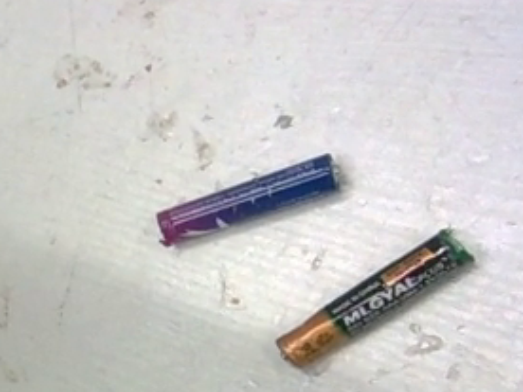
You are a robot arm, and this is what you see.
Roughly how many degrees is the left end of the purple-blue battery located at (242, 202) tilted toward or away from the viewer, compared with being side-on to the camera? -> away by 11°
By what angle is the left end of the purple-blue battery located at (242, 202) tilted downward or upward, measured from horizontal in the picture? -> down by 19°
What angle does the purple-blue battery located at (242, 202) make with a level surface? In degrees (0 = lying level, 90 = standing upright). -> 0°
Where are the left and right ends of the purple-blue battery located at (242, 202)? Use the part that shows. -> (158, 231) and (336, 170)
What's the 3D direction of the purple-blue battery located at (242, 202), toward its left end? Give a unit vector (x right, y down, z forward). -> (-0.94, 0.30, 0.17)
